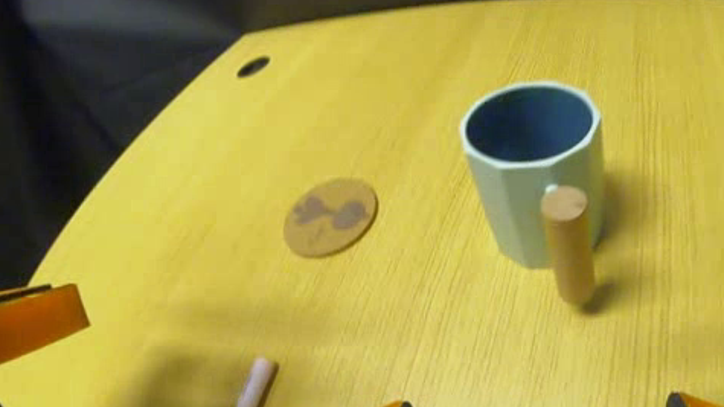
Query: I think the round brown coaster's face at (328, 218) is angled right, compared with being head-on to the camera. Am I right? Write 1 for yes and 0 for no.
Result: 0
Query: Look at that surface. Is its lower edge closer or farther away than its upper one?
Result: closer
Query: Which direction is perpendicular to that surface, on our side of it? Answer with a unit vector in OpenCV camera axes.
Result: [-0.39, -0.65, -0.65]
